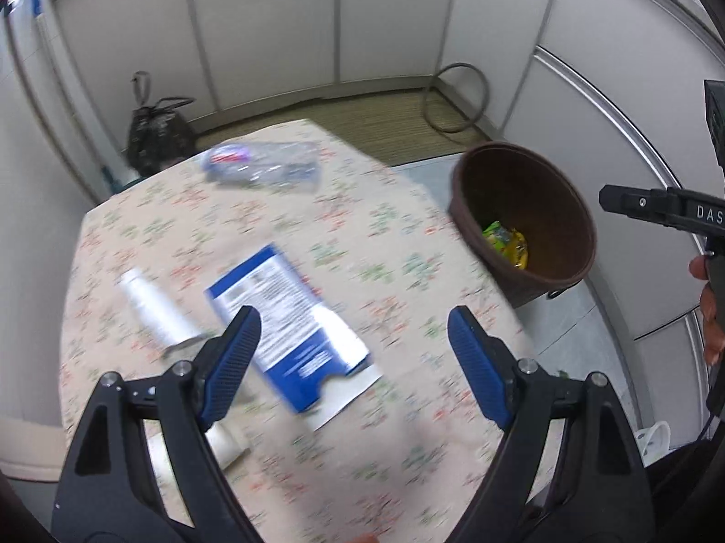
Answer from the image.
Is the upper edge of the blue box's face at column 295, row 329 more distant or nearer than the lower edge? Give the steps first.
Normal (right, down, forward): x=0.05, y=-0.40, z=-0.91
Result: More distant.
